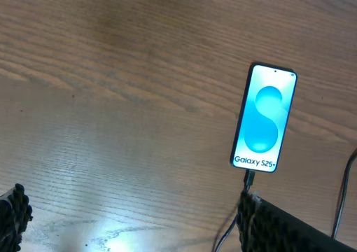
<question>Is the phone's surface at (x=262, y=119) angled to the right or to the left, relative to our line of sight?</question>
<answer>Right</answer>
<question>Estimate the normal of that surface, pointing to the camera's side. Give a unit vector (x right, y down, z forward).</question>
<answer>[0.27, 0.10, -0.96]</answer>
